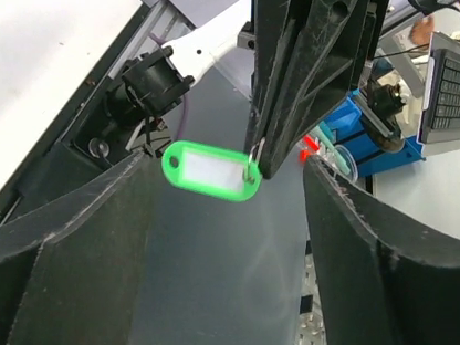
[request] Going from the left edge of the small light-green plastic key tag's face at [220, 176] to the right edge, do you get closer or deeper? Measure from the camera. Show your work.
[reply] Normal (right, down, forward): (-0.36, 0.12, -0.92)
Result: closer
